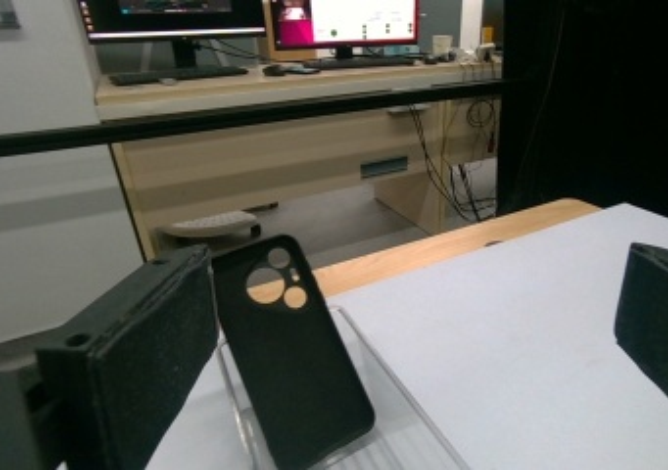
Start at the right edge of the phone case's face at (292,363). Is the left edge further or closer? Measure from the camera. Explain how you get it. Normal (right, down, forward): (0.24, -0.36, -0.90)
Result: closer
